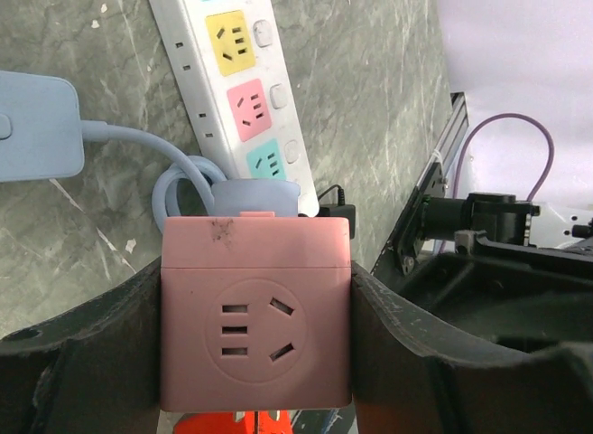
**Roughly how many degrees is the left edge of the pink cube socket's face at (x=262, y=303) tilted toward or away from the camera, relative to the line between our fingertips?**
3° toward

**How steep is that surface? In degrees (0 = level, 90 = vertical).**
48°

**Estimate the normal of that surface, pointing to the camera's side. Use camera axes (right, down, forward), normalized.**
[0.09, -0.04, -0.99]

